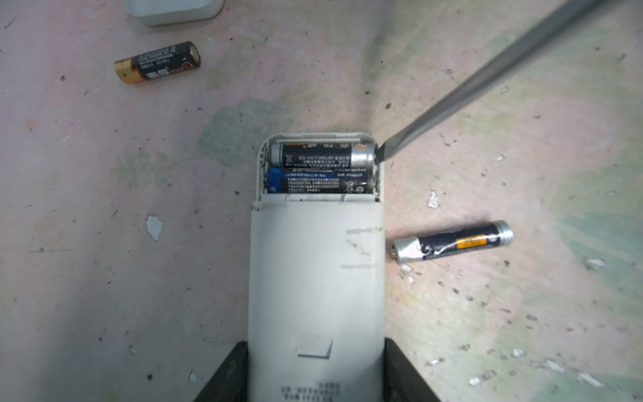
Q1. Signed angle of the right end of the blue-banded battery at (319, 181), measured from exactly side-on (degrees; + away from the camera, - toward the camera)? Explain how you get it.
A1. Ends: right (373, 182); left (265, 180)
Axis, left to right (right, down, forward): x=1.00, y=0.02, z=-0.03
Result: -2

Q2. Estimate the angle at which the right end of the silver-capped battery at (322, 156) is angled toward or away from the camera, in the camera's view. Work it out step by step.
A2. Ends: right (374, 157); left (270, 155)
Axis, left to right (right, down, forward): x=1.00, y=0.04, z=-0.06
Result: toward by 4 degrees

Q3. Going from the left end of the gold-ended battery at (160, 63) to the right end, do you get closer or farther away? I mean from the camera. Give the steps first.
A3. Ends: right (198, 52); left (118, 75)
Axis, left to right (right, down, forward): x=0.98, y=-0.16, z=-0.09
Result: closer

